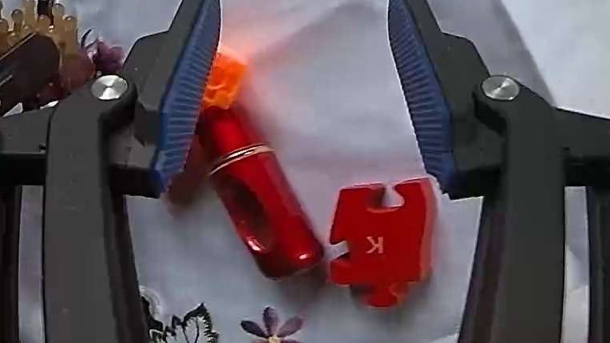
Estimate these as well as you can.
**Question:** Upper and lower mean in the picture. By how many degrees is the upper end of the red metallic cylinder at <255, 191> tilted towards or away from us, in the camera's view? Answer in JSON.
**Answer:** {"direction": "away", "degrees": 10}

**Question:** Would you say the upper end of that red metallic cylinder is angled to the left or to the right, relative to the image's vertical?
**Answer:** left

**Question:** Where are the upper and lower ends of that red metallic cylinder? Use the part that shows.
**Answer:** <213, 104> and <300, 274>

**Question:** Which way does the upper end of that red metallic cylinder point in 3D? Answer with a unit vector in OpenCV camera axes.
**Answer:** [-0.45, -0.88, 0.17]

